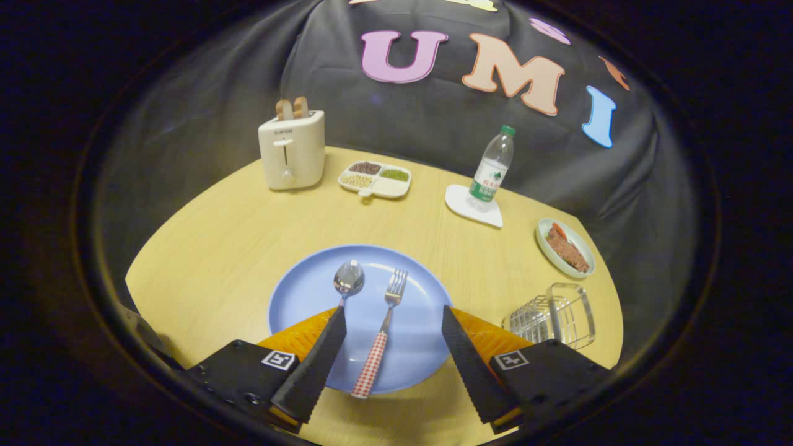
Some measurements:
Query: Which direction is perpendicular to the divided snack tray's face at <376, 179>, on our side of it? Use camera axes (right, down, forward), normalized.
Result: (0.17, -0.73, -0.66)
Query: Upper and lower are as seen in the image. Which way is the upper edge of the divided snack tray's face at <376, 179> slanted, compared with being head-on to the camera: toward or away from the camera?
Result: away from the camera
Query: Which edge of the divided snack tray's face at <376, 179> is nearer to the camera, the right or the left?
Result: the left edge
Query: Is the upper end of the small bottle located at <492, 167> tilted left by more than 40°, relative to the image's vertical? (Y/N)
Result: N
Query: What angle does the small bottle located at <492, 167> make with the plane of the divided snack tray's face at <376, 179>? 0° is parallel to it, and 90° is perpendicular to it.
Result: 79°
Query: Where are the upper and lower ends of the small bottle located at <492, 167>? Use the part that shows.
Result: <508, 126> and <473, 208>
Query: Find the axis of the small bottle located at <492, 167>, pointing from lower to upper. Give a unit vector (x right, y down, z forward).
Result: (0.22, -0.84, -0.50)
